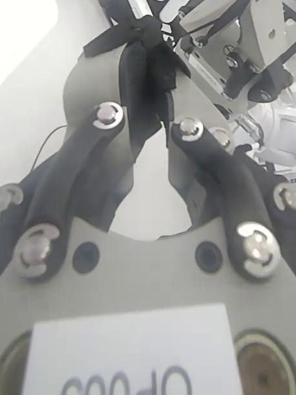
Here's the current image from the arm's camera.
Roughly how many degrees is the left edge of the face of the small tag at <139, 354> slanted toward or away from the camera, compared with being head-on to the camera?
away by 2°
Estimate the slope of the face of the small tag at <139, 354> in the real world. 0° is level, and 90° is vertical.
70°
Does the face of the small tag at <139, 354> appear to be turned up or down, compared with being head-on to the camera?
up
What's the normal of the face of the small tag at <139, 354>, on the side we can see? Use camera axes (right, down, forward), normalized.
(-0.02, -0.54, -0.84)
